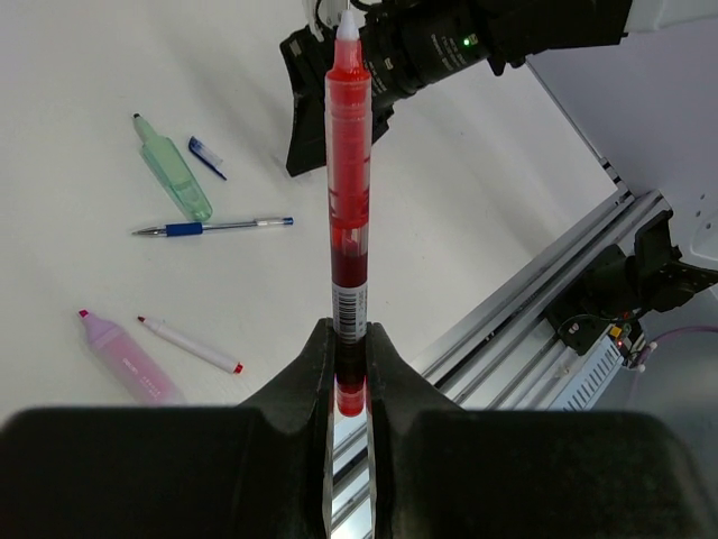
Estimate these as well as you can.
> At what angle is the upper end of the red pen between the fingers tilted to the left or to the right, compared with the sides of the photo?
1° left
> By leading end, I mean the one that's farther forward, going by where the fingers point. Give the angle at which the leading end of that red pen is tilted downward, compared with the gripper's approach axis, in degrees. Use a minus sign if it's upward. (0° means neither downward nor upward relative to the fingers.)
-75
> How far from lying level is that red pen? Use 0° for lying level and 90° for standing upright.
50°
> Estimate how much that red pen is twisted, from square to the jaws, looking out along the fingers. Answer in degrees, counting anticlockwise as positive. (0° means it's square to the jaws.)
1
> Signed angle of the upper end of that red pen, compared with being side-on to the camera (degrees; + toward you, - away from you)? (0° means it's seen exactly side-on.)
35
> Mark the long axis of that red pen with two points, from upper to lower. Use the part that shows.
(345, 11) and (352, 415)
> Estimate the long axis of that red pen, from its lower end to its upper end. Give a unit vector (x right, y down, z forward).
x=0.00, y=-0.82, z=-0.57
